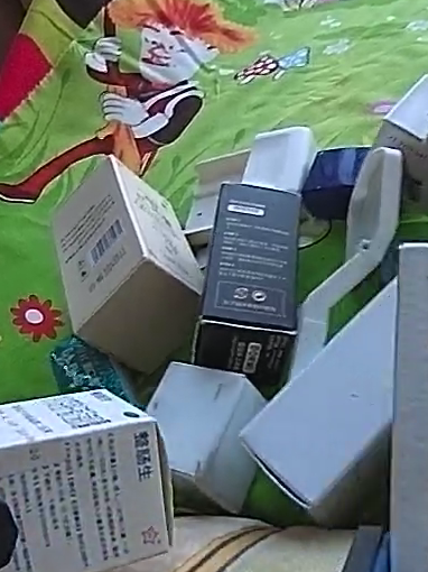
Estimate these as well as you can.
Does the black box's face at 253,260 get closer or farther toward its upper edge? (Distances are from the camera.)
farther
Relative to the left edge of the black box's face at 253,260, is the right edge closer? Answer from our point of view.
no
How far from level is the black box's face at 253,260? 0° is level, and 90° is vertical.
34°
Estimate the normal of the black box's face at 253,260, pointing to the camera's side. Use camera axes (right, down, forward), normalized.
(0.12, -0.67, -0.73)
